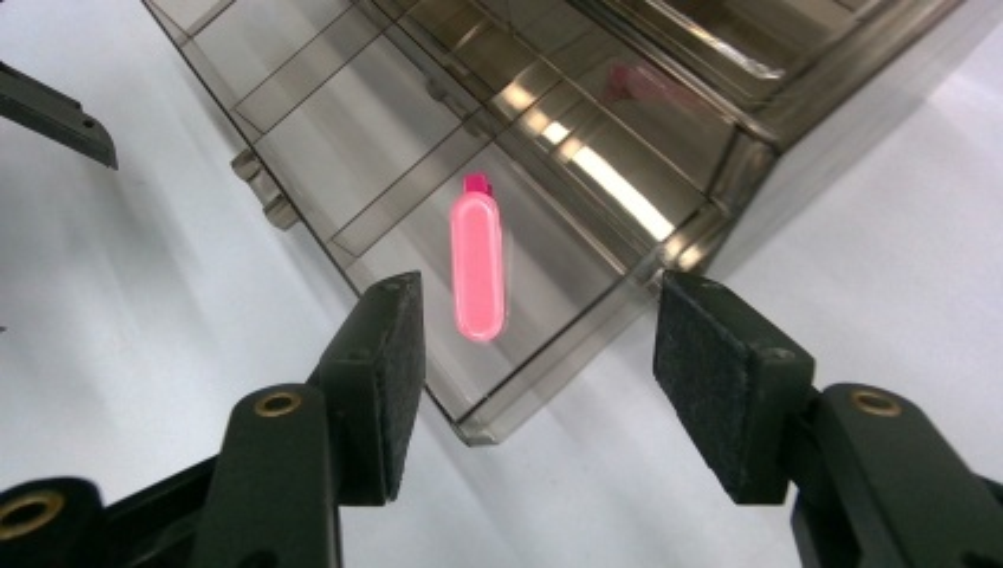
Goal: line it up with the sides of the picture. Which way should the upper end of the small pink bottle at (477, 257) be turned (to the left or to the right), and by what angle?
Turn it right by 2 deg.

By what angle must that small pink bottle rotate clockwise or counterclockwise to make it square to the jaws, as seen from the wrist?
Turn it CW by 3 deg.

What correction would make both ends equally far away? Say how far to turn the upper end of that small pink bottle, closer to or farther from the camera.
Turn it closer to the camera by 9 deg.

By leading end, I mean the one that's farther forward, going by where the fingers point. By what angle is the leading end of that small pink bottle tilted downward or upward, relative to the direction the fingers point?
Up by 66 deg.

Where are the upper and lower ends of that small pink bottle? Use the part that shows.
(474, 173) and (480, 340)

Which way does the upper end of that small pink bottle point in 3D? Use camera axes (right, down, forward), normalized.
[-0.04, -0.99, 0.10]

